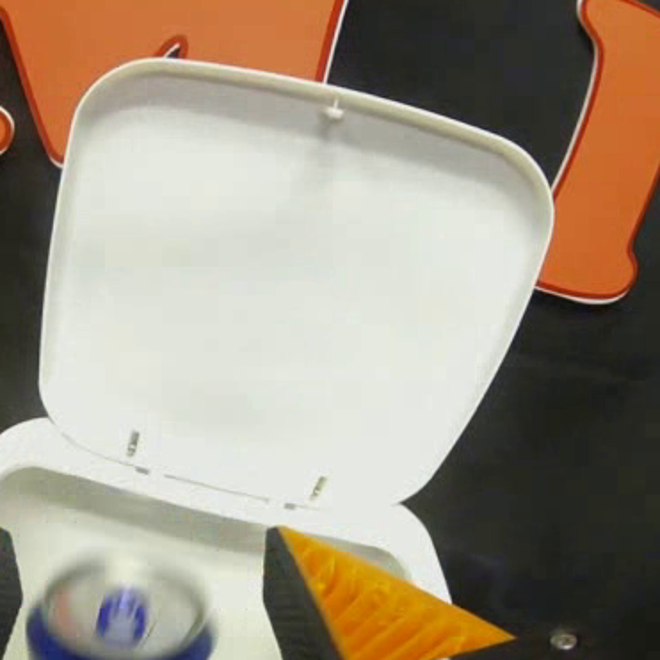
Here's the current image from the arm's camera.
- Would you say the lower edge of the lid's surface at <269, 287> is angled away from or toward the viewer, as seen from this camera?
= Away.
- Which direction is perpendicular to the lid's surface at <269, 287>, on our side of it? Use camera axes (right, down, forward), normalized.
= (0.08, 0.43, -0.90)
